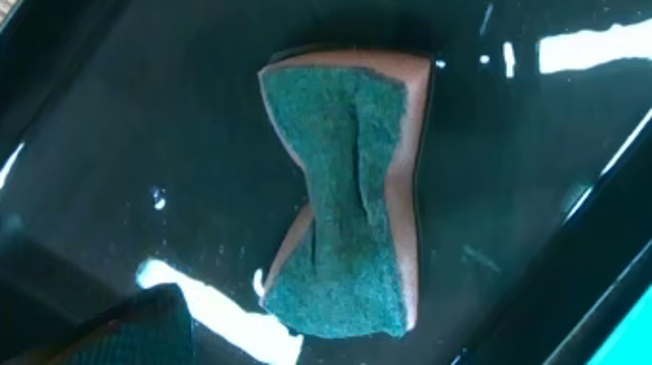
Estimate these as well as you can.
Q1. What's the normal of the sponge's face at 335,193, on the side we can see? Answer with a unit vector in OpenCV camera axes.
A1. (-0.29, 0.36, -0.89)

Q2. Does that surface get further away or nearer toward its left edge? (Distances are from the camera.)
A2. Further away

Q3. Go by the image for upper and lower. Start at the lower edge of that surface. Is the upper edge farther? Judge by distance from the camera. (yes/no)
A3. No

